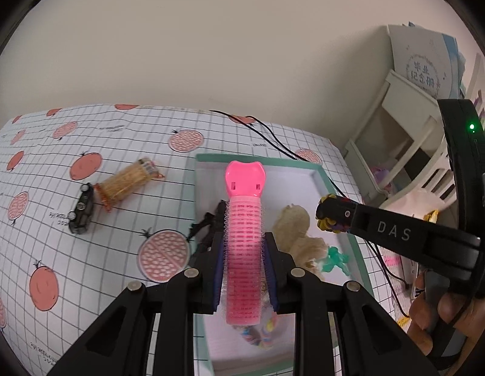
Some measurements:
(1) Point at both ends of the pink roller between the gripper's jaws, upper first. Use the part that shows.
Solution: 246,161 and 241,325
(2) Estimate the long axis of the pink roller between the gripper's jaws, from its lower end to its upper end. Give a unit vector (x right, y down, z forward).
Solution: [0.03, -0.93, 0.36]
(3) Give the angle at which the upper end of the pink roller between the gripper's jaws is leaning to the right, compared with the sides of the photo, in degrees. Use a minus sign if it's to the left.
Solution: 2
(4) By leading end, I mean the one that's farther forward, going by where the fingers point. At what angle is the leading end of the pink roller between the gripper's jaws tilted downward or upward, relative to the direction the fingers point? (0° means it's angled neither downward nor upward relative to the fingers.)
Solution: 54° upward
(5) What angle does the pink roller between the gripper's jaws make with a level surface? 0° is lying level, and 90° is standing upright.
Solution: 18°
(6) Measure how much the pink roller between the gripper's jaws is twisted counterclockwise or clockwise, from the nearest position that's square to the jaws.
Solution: 2° clockwise
